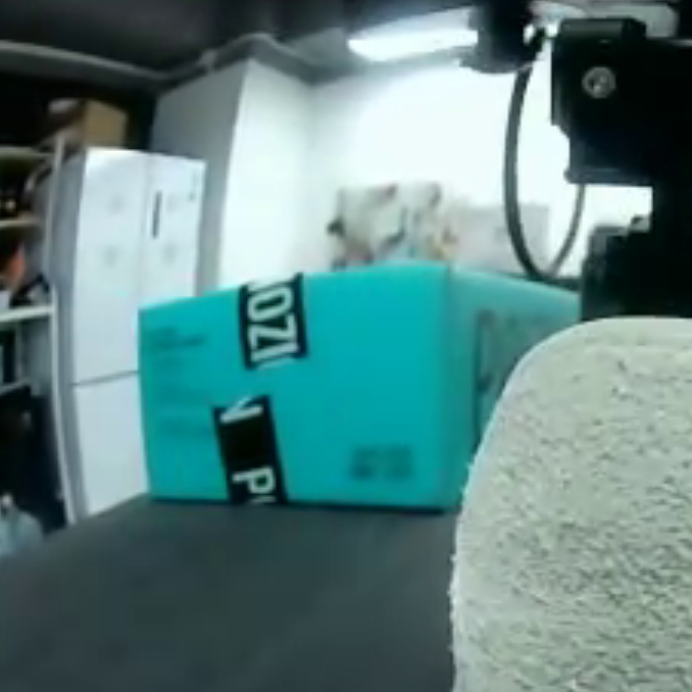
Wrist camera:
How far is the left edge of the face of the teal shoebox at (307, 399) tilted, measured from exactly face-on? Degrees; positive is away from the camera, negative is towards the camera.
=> 34
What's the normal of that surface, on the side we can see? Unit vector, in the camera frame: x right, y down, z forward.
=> (-0.51, 0.04, -0.86)
